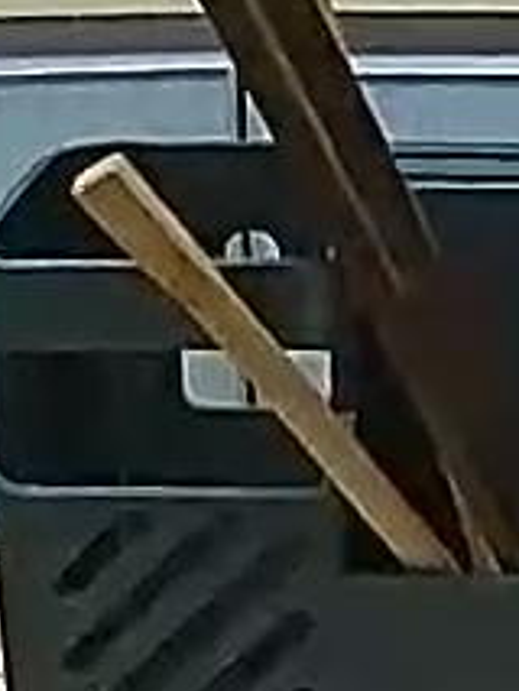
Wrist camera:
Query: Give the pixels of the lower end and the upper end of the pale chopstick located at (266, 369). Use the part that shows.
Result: (441, 578) and (89, 162)
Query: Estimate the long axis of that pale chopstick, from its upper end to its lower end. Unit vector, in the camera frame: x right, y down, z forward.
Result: x=0.58, y=0.69, z=0.42
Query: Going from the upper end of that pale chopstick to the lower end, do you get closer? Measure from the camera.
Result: no
